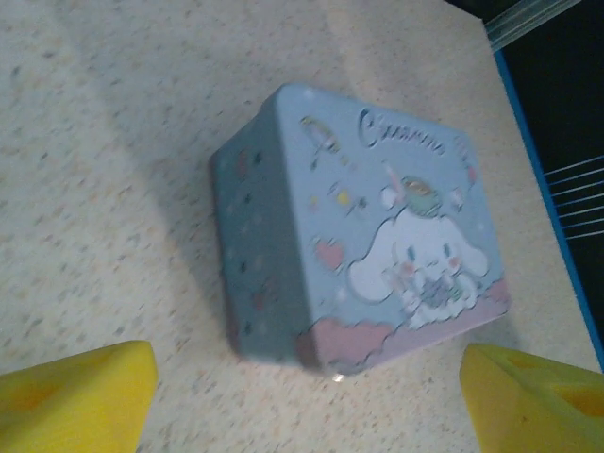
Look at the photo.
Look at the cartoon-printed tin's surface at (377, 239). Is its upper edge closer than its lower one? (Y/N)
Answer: N
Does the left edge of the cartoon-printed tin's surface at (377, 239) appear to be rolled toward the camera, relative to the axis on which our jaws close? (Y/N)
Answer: Y
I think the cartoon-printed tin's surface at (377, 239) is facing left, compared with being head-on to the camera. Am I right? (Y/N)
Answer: N
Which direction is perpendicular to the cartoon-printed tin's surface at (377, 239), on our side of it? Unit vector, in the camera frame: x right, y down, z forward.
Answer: x=0.61, y=-0.23, z=-0.76
